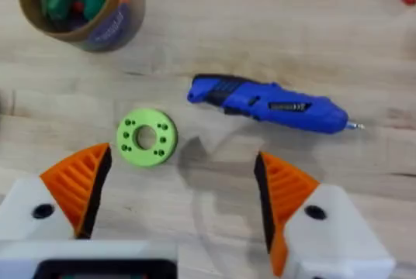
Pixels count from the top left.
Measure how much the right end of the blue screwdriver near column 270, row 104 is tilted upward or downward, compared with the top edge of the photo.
14 degrees down
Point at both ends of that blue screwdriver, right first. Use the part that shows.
column 363, row 128 and column 190, row 83
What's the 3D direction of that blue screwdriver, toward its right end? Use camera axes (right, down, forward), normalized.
[0.95, 0.29, -0.14]
